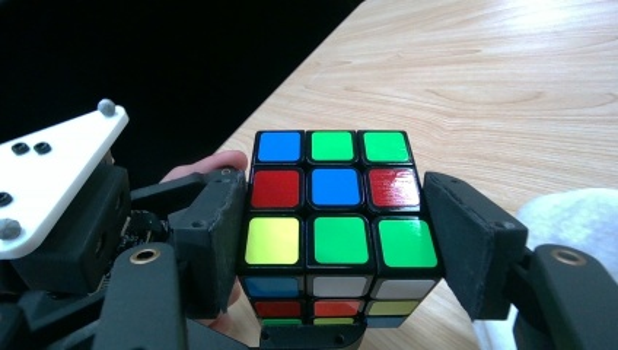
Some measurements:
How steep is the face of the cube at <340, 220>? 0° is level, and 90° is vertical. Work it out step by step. Normal (right, down, forward): x=0.02, y=-0.60, z=-0.80
Up: x=-0.52, y=-0.63, z=-0.58
Result: 34 degrees.
